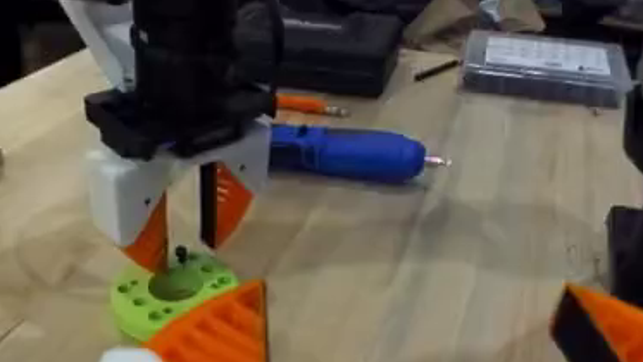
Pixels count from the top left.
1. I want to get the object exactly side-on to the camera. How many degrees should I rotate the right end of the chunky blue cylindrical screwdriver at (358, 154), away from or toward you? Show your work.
Ends: right (448, 164); left (271, 145)
Axis, left to right (right, down, forward): x=0.99, y=0.12, z=-0.12
Result: turn it away from me by 4°
